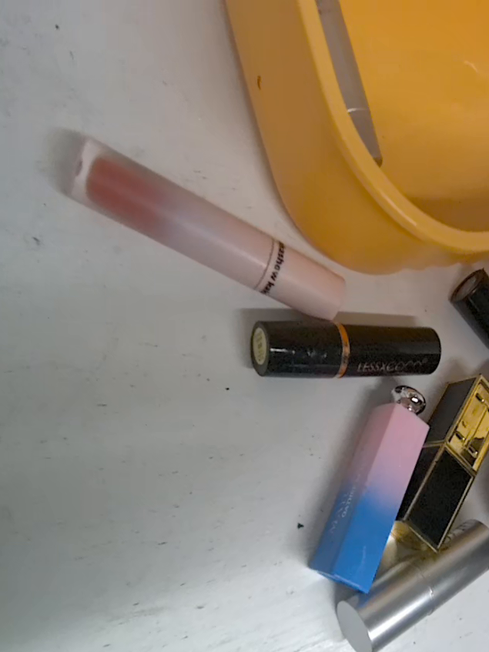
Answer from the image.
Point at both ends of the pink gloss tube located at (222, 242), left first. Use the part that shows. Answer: (75, 165) and (340, 306)
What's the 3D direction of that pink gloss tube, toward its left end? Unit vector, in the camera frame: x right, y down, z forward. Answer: (-0.91, -0.38, -0.18)
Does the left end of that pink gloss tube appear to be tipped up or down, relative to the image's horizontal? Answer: up
